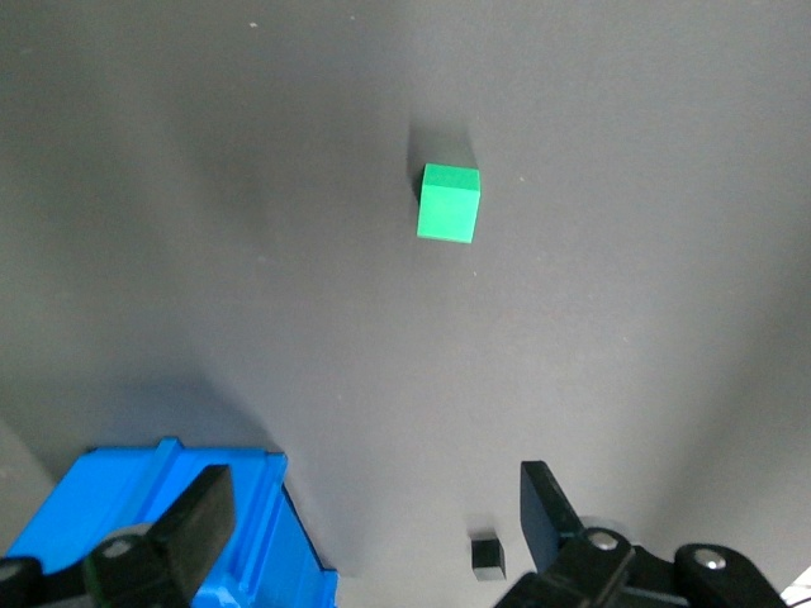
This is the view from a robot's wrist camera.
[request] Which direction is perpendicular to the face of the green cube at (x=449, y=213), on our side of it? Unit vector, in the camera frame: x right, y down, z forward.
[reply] [-0.13, 0.56, -0.82]
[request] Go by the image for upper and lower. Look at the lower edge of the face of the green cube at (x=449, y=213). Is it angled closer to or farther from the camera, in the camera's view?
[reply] Farther.
